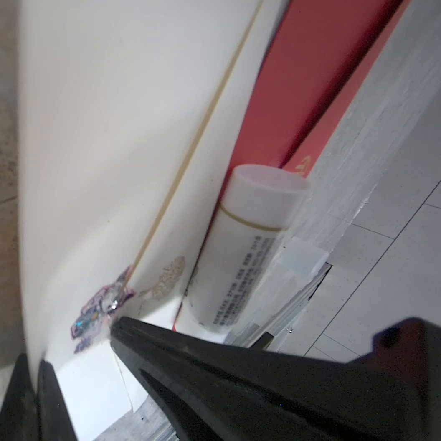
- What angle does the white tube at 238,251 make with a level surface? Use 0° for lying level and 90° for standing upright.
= 0°
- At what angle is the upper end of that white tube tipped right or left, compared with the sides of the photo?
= right by 25°
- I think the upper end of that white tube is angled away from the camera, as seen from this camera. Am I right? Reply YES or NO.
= NO
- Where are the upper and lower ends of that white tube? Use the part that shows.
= 277,168 and 203,328
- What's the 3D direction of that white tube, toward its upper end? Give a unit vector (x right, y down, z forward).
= x=0.30, y=-0.84, z=-0.46
